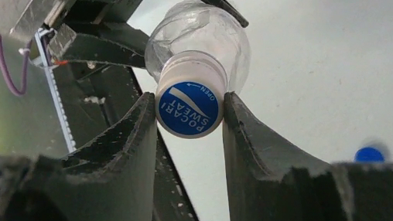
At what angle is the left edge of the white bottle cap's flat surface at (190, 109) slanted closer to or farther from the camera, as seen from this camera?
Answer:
0°
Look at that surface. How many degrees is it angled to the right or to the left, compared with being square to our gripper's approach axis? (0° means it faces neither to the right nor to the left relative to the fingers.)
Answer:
right by 1°
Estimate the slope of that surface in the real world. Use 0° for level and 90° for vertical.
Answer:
38°
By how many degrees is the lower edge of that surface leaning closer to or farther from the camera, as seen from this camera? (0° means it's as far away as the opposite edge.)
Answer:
farther by 25°
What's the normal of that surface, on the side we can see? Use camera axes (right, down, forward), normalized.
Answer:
x=0.02, y=0.42, z=-0.91
